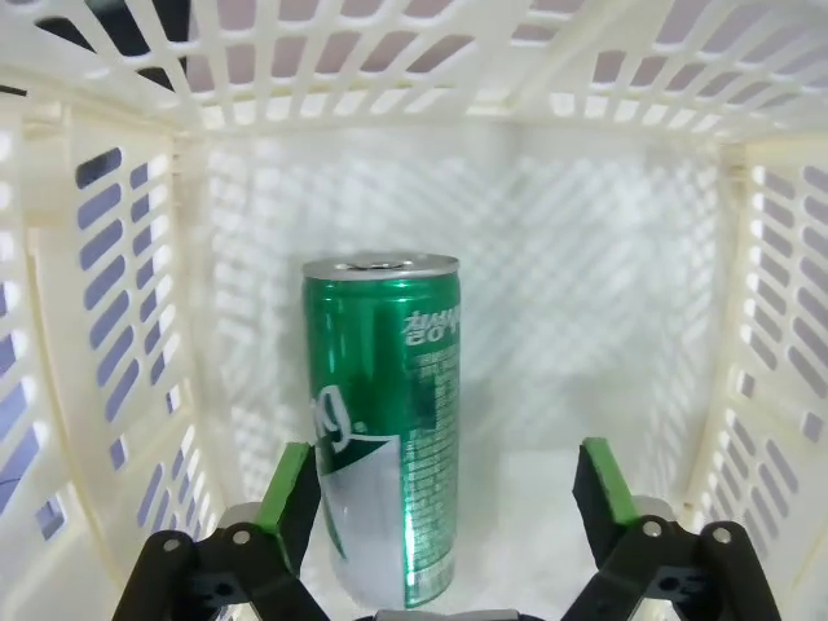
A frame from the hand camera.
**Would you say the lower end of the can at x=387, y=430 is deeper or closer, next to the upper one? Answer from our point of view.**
Deeper

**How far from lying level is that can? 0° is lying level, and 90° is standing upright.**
1 degree

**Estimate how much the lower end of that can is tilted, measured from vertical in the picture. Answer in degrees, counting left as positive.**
-1

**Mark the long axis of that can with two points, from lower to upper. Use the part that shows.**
x=392, y=610 and x=385, y=251

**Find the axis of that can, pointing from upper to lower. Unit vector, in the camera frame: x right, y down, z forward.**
(0.00, 0.98, 0.21)

